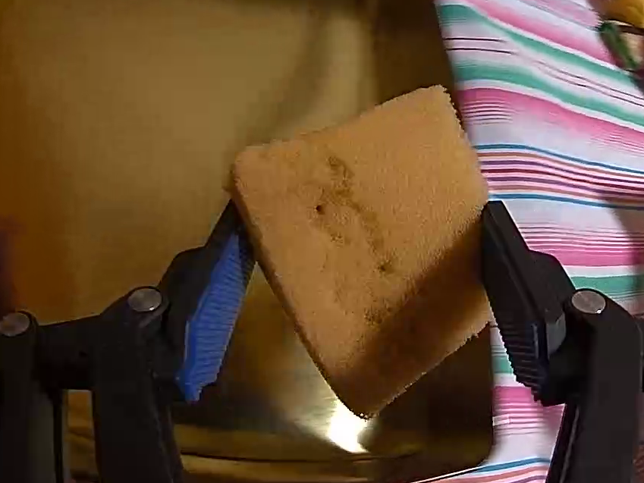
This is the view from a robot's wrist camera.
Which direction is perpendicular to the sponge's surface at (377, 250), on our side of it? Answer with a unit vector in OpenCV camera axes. [0.13, -0.04, -0.99]
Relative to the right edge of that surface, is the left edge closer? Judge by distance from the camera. yes
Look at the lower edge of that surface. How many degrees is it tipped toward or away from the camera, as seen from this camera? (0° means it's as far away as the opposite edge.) toward the camera by 1 degree
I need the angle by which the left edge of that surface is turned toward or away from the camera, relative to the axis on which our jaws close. toward the camera by 12 degrees
